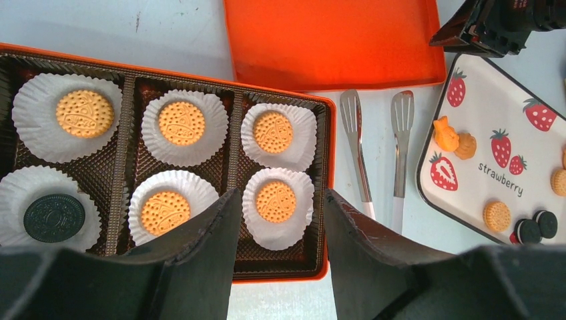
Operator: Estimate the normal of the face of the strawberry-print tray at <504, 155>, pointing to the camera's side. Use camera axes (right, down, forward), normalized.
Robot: x=0.31, y=-0.06, z=-0.95
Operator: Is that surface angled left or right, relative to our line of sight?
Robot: Right.
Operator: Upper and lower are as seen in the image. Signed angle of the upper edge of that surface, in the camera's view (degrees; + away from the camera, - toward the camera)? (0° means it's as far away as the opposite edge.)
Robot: 8
